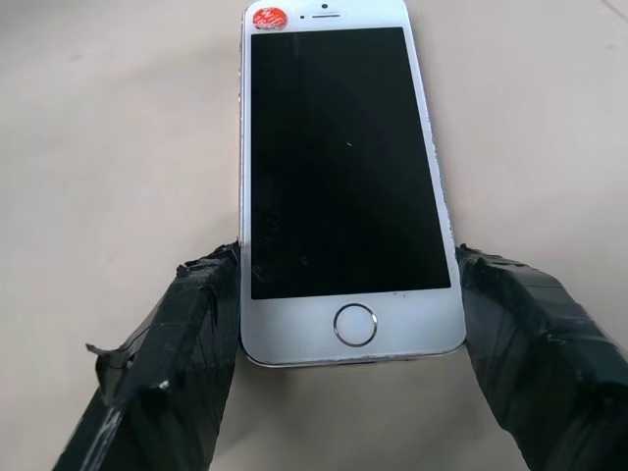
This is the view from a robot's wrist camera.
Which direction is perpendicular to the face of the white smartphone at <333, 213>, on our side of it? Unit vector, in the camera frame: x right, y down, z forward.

[0.01, -0.35, -0.94]

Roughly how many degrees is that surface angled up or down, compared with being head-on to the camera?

Up by 24 degrees

